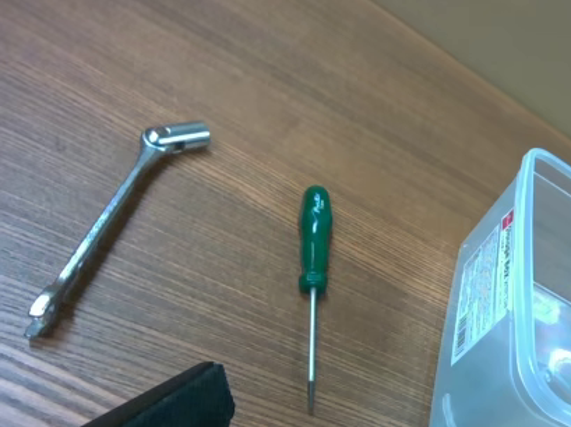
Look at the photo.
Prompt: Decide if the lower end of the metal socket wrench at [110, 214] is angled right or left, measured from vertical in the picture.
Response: Left.

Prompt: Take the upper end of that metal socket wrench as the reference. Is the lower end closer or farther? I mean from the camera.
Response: Closer.

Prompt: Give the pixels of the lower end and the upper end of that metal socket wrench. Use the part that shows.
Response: [24, 336] and [182, 109]

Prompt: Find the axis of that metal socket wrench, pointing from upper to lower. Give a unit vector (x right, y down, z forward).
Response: [-0.21, 0.70, -0.68]

